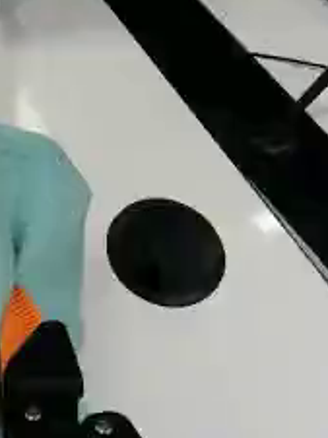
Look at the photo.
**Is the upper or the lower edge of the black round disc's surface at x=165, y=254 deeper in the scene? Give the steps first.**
Normal (right, down, forward): (0.30, -0.47, -0.83)
Result: the upper edge

